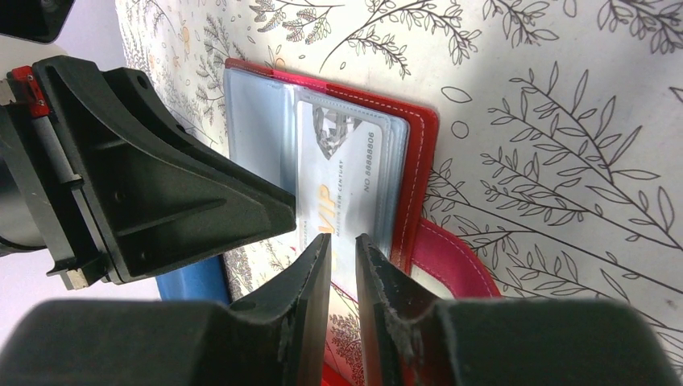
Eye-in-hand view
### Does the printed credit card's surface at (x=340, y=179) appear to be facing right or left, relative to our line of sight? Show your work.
Normal (right, down, forward): [-0.74, 0.26, -0.62]
Result: Left.

